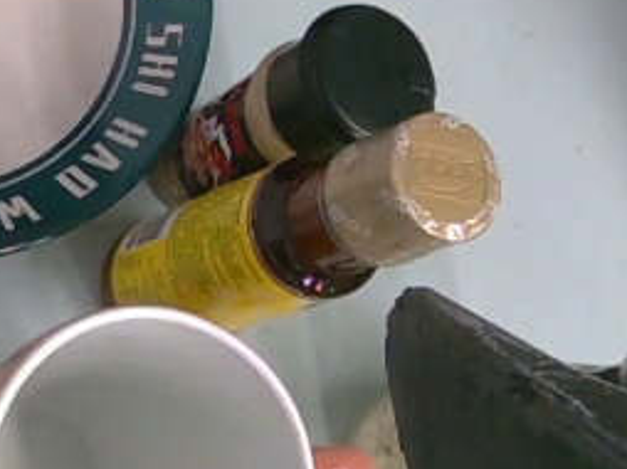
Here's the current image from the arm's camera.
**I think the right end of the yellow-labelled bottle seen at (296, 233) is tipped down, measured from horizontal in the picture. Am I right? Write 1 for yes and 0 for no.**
0

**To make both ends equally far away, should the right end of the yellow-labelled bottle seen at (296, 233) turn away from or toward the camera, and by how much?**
turn it away from the camera by 54 deg

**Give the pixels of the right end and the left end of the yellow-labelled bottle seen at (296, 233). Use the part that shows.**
(497, 168) and (106, 293)

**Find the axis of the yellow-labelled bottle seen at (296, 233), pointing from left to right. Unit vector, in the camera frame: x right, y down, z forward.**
(0.60, -0.19, -0.77)

